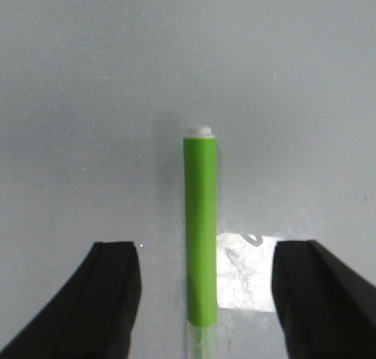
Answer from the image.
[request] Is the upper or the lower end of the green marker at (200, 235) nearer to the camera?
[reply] the upper end
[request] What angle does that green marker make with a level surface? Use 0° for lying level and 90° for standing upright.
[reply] 4°
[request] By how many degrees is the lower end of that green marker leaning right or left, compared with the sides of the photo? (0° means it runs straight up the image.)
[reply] 0°
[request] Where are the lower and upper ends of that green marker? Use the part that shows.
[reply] (201, 358) and (200, 126)
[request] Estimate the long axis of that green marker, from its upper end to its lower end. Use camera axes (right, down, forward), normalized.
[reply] x=0.01, y=0.99, z=0.17
